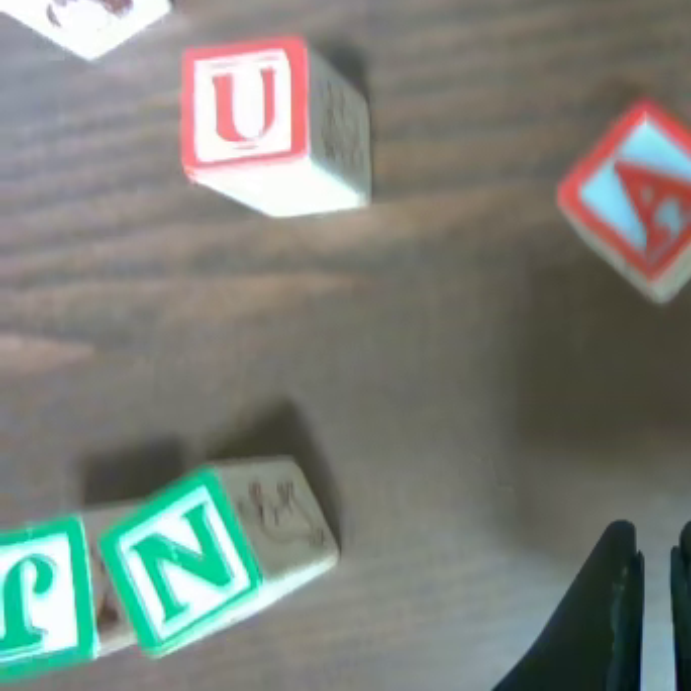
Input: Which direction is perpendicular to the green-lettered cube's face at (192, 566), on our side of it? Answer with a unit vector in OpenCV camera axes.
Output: x=-0.47, y=-0.11, z=-0.87
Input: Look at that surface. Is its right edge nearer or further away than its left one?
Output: nearer
